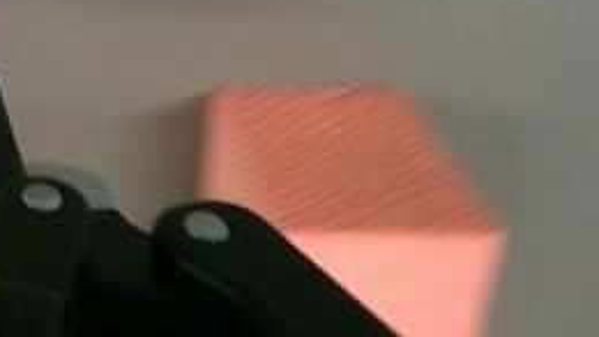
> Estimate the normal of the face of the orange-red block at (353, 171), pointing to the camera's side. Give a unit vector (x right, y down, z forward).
[0.18, -0.71, -0.68]
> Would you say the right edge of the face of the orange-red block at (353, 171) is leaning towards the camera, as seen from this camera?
No.
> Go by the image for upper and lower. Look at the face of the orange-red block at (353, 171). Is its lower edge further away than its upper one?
No.
